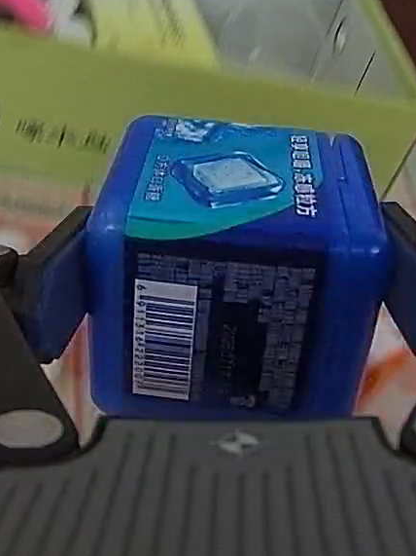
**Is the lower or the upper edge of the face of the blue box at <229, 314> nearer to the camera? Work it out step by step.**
Normal (right, down, forward): x=-0.04, y=0.50, z=-0.87
Result: upper

